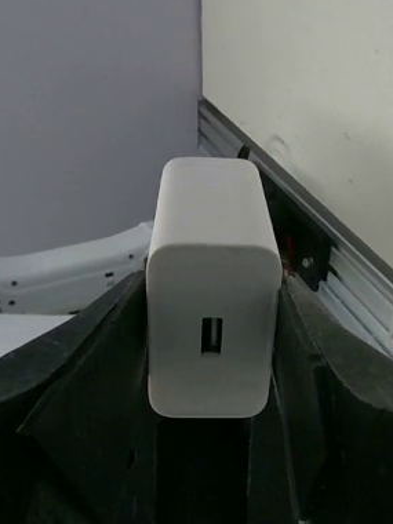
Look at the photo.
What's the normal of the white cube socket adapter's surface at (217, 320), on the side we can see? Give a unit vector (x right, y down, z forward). x=-0.03, y=0.50, z=-0.87
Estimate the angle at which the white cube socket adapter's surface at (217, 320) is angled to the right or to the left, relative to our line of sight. 0°
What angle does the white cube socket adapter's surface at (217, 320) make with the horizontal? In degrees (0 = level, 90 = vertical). 70°
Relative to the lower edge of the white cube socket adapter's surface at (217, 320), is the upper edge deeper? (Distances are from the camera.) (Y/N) N
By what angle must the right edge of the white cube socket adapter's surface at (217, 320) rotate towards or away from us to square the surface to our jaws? turn it 2° towards us
